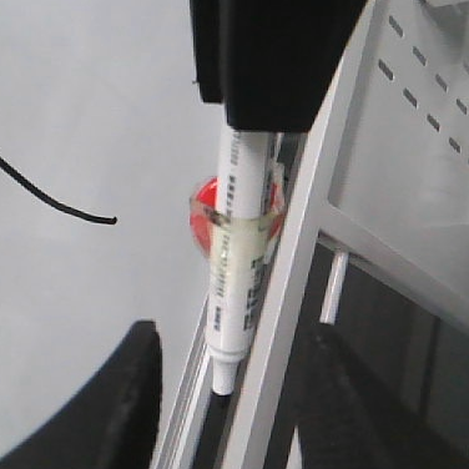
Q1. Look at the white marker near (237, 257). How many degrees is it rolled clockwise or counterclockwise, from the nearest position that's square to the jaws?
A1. Clockwise by 2°

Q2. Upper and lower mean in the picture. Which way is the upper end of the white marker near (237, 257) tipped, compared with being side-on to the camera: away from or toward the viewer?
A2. Toward the viewer

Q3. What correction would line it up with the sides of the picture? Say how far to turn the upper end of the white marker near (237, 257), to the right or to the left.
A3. Turn it to the left by 6°

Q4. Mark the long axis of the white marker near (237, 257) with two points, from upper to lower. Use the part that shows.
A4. (250, 126) and (223, 395)

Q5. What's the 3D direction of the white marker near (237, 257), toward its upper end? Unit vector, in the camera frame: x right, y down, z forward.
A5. [0.08, -0.85, -0.51]

